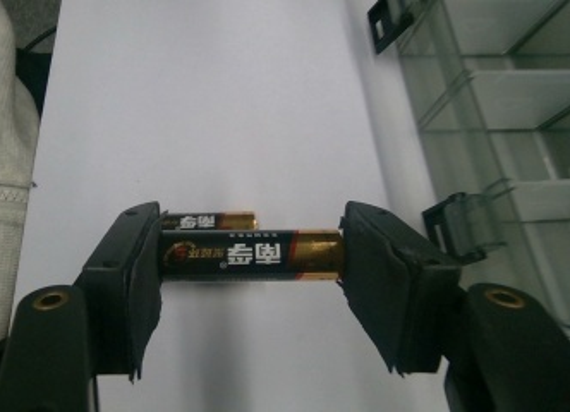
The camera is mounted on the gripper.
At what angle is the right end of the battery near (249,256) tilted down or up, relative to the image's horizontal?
0°
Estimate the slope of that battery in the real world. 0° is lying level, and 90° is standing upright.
2°
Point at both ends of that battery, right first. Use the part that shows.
(343,256) and (158,255)
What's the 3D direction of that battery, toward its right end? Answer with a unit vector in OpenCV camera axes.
(0.99, 0.00, 0.17)
